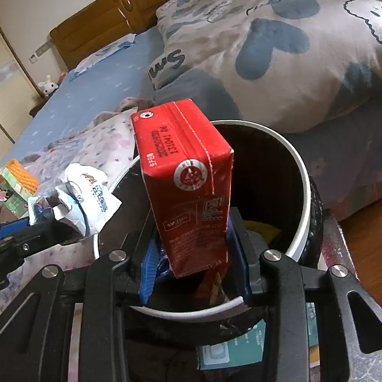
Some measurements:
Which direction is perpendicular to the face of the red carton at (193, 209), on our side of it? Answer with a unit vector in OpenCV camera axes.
(0.20, 0.68, -0.70)

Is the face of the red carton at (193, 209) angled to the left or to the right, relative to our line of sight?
Right

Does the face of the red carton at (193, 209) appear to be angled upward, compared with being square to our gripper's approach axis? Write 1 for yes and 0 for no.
0

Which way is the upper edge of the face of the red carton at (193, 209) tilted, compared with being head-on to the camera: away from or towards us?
Towards

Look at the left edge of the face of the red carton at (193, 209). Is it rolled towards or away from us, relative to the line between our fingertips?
Towards

